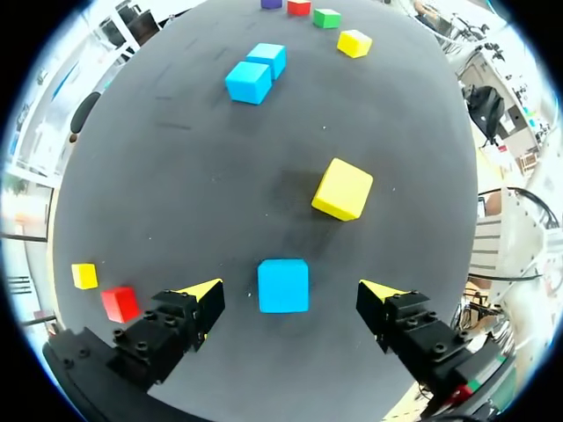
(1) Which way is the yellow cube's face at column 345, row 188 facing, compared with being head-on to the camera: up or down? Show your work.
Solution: Normal (right, down, forward): x=-0.04, y=-0.13, z=-0.99
Result: up
